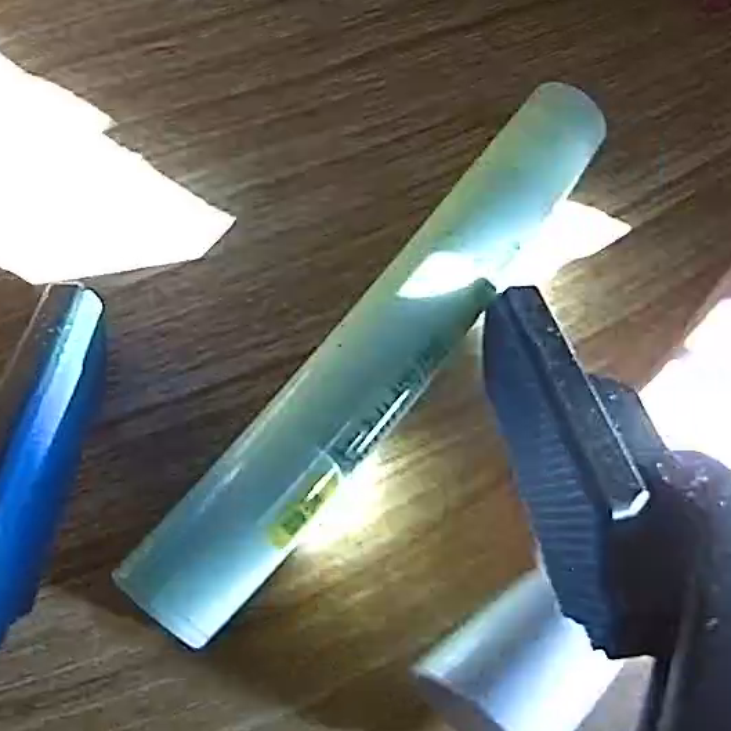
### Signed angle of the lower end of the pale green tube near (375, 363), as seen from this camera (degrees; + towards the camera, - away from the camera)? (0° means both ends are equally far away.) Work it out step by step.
Ends: lower (150, 616); upper (581, 92)
Axis, upper to lower (right, down, forward): [-0.61, 0.75, -0.26]
Result: 18

